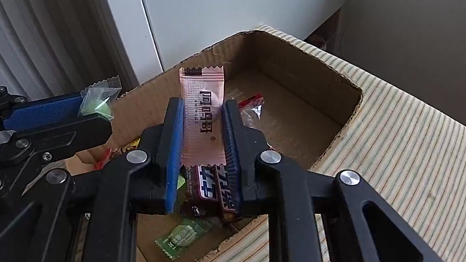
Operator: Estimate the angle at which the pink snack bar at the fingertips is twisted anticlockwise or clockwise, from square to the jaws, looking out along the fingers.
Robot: 0 degrees
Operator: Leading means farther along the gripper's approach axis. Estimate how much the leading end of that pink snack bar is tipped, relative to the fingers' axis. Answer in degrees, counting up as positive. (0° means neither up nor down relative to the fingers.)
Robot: 57
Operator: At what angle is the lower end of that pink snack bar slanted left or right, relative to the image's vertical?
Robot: 0 degrees
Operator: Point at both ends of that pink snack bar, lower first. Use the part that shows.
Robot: (202, 166) and (202, 67)
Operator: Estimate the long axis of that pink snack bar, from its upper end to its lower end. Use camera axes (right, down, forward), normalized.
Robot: [0.01, 1.00, 0.03]
